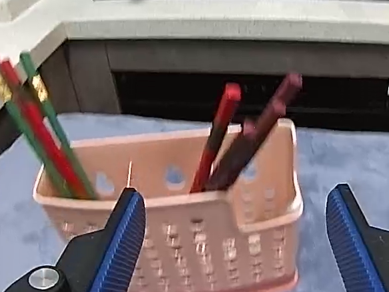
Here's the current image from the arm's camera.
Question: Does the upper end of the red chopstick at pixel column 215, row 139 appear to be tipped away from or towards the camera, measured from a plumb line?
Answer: Towards the camera

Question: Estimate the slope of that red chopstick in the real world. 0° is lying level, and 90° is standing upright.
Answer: 69 degrees

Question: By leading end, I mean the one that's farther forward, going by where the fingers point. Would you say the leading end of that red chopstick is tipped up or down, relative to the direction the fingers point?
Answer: Down

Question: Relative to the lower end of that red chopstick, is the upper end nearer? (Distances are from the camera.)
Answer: Yep

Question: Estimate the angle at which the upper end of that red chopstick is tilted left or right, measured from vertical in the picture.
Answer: Right by 21 degrees

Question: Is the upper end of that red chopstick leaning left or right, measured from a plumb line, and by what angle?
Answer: Right by 19 degrees

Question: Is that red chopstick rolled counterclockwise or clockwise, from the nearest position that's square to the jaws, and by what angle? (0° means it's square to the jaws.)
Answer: Clockwise by 18 degrees

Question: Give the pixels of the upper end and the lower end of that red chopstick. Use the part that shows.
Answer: column 236, row 84 and column 194, row 194

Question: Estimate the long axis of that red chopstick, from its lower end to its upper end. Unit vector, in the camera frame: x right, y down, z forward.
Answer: x=0.22, y=-0.66, z=-0.72

